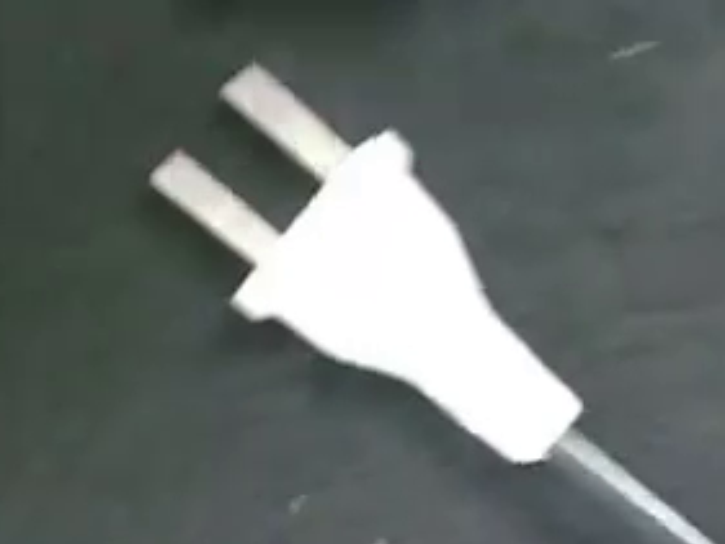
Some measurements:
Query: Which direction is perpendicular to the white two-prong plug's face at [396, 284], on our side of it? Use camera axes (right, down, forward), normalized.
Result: x=0.05, y=0.07, z=-1.00
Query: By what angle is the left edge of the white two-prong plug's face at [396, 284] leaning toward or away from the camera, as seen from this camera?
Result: 5° toward
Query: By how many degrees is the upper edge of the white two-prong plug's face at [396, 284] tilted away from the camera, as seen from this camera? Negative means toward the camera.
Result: -5
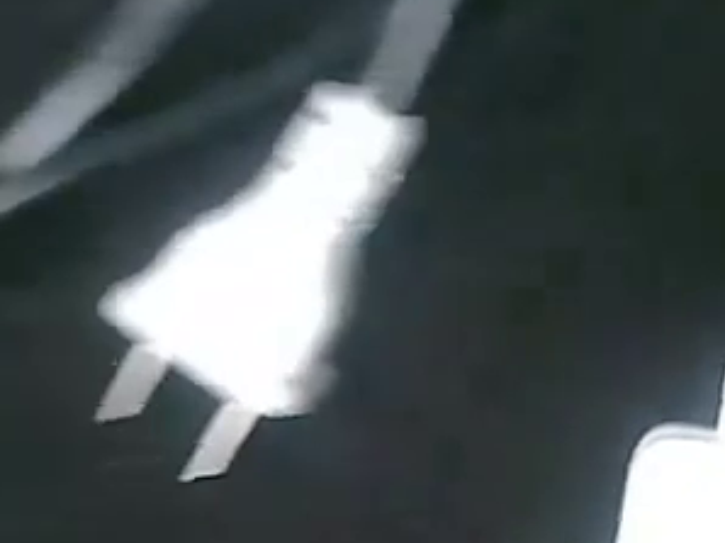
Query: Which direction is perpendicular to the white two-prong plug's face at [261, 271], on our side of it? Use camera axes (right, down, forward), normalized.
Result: x=-0.28, y=0.03, z=-0.96
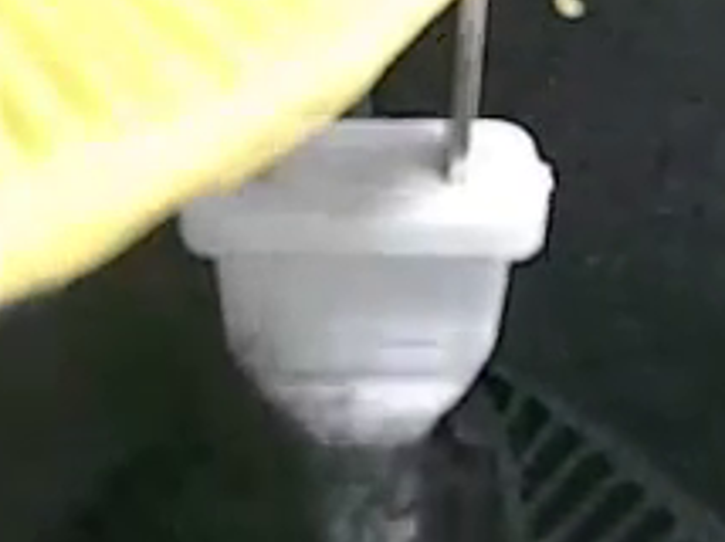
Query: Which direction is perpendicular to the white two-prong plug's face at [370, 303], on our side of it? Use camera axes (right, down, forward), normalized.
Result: x=-0.05, y=0.66, z=-0.75
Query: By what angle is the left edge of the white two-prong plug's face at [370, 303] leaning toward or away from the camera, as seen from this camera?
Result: 3° away
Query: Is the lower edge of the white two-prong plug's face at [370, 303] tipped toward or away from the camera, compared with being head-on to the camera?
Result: Away
